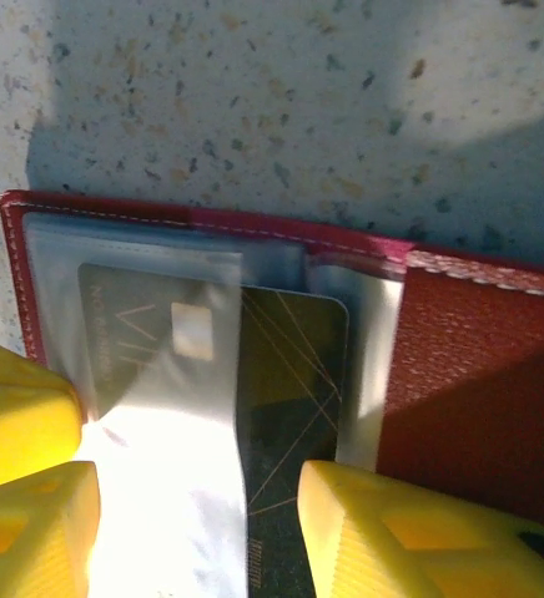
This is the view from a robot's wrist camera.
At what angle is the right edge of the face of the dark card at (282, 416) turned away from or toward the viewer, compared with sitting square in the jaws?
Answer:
27 degrees toward
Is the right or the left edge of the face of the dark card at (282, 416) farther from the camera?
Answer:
left
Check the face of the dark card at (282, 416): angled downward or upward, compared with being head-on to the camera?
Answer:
down
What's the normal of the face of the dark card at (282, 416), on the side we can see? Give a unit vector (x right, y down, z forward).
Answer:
(-0.32, 0.36, -0.88)
